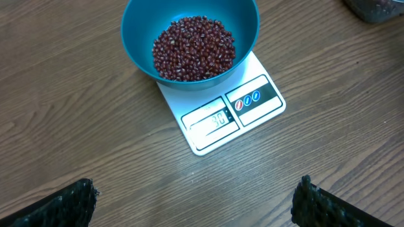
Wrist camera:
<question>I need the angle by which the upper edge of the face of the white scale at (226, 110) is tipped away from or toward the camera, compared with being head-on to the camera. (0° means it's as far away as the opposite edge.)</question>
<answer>Away from the camera by 13°.</answer>
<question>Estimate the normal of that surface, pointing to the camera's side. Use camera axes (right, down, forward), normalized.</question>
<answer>[0.00, -0.21, -0.98]</answer>
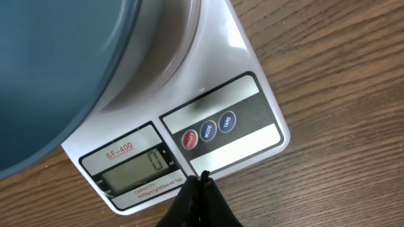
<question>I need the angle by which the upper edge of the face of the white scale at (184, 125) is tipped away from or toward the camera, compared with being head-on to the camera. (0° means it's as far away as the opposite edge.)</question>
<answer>Toward the camera by 21°.</answer>
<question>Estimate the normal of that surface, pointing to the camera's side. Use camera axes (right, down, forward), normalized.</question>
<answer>[-0.06, 0.30, -0.95]</answer>
